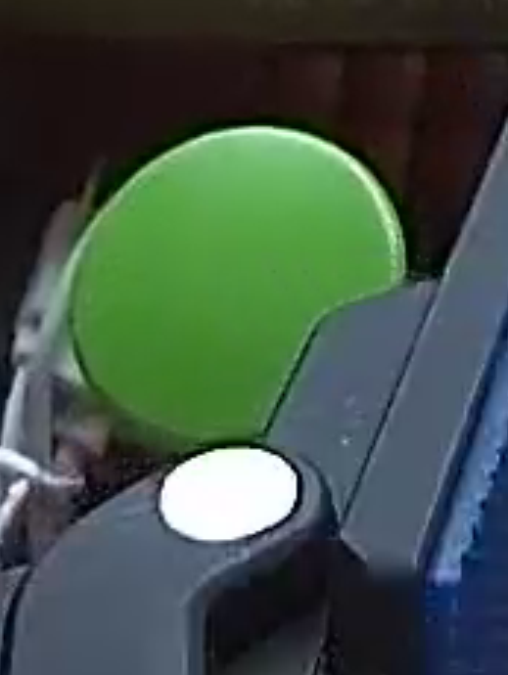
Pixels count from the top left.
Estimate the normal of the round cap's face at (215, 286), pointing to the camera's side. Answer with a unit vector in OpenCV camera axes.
x=-0.37, y=-0.43, z=-0.82
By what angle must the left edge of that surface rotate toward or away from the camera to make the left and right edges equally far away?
turn it 25 degrees toward the camera
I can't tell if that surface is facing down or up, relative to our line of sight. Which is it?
up
